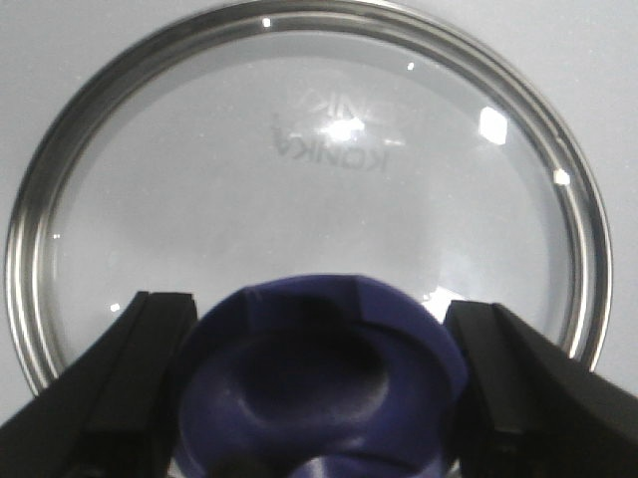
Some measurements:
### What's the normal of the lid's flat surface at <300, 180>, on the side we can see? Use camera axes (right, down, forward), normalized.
(0.01, 0.26, -0.96)

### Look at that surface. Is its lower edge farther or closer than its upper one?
farther

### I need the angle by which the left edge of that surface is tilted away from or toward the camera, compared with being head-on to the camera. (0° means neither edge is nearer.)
2° away from the camera

